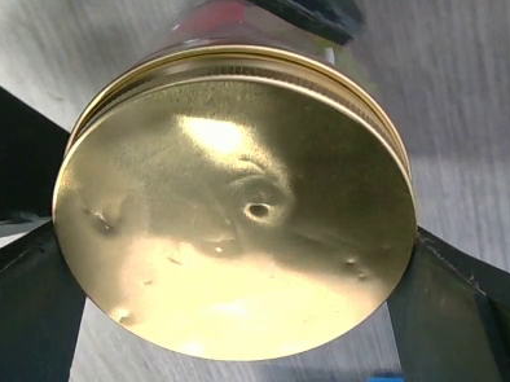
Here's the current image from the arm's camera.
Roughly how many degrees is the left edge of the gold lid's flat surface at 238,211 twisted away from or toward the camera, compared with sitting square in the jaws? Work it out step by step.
Normal (right, down, forward): x=-0.05, y=0.54, z=-0.84
Line between the fingertips: x=1.00, y=0.01, z=0.02
Result: 3 degrees away
